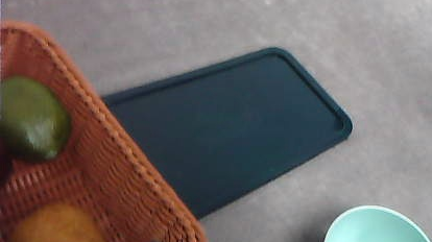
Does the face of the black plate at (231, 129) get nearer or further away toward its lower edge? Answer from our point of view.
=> nearer
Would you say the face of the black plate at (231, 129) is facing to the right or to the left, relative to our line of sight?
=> to the right
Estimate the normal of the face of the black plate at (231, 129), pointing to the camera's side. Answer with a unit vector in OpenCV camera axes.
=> [0.18, -0.63, -0.76]
